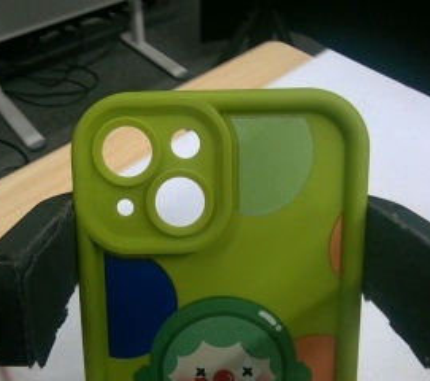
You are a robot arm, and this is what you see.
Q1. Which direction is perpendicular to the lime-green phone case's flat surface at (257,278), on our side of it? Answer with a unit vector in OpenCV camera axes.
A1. x=0.10, y=0.12, z=-0.99

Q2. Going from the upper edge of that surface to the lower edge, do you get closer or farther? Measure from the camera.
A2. Farther.

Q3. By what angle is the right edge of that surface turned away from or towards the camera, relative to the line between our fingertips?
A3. 1 degree away from the camera.

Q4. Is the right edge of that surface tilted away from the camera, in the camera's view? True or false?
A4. True.

